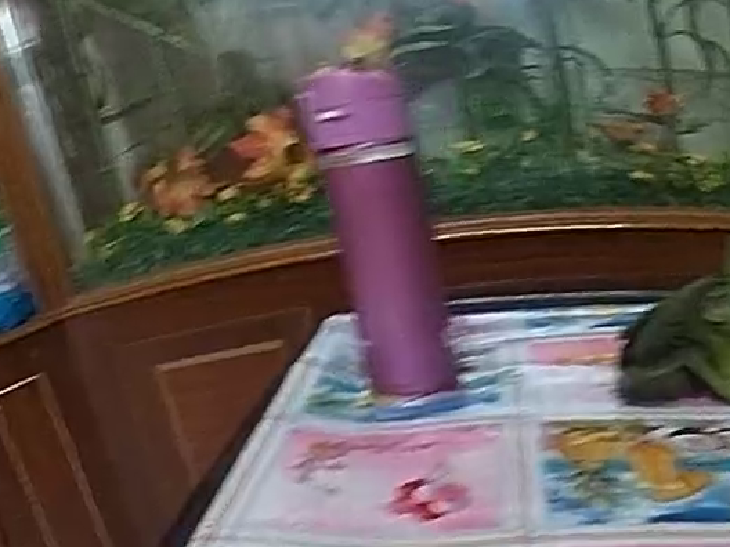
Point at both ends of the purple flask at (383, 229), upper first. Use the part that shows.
(344, 64) and (417, 398)
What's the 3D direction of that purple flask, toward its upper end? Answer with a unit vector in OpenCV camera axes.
x=-0.19, y=-0.96, z=-0.21
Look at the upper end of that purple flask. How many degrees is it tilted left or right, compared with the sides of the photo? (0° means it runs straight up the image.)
12 degrees left
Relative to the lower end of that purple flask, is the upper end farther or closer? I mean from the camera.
closer
